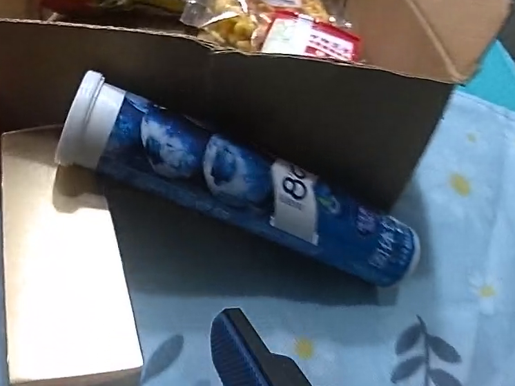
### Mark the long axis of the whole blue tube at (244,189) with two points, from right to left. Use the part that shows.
(412,271) and (68,114)

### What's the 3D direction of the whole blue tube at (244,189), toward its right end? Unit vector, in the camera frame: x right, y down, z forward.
(0.85, 0.38, 0.37)

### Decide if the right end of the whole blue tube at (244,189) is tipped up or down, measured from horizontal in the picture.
down

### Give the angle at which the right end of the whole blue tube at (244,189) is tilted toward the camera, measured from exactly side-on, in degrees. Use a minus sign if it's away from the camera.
-25

